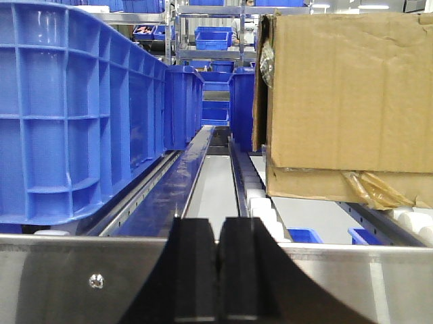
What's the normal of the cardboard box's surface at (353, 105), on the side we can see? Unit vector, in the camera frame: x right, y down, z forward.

[-0.12, 0.14, -0.98]

